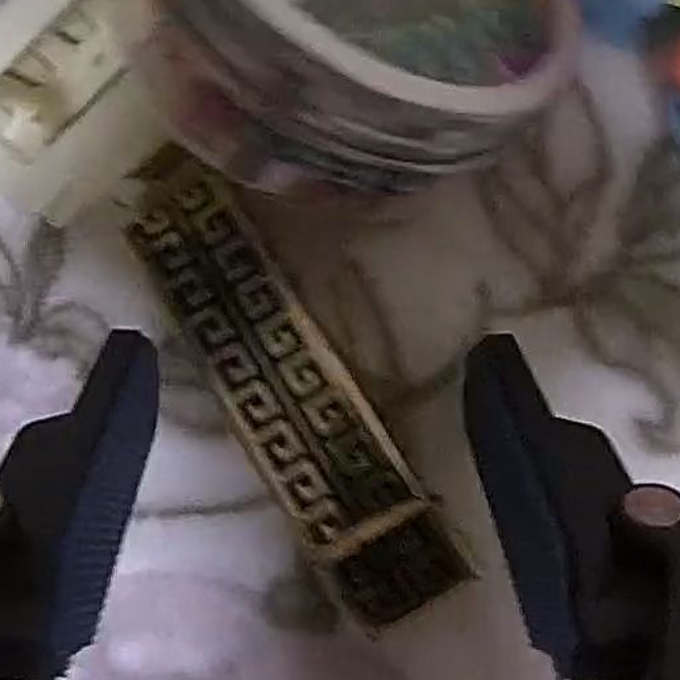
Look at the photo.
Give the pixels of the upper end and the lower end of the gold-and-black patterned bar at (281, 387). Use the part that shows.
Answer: (143, 161) and (428, 605)
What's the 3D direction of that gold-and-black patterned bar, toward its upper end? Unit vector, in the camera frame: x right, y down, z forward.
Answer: x=-0.55, y=-0.83, z=0.14
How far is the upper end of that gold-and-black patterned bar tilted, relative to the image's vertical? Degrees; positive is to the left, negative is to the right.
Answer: 33
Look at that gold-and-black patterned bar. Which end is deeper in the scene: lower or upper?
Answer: The upper end
